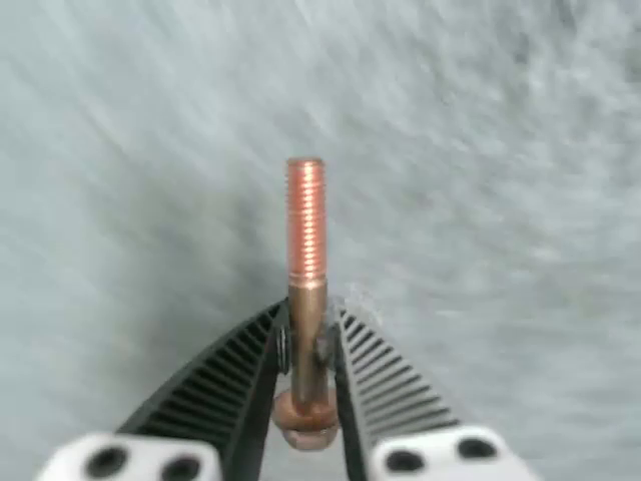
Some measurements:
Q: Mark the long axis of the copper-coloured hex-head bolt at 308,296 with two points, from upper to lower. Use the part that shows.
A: 306,157 and 310,448
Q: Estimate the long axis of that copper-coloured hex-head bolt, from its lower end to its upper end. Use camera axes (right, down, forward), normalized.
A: x=-0.01, y=-1.00, z=-0.10
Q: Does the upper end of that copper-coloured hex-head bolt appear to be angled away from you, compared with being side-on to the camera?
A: No
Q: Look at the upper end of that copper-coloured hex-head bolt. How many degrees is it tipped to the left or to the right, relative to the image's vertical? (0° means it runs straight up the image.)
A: Left by 1 degree
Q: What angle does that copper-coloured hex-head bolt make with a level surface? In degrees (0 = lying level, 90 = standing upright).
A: 4 degrees
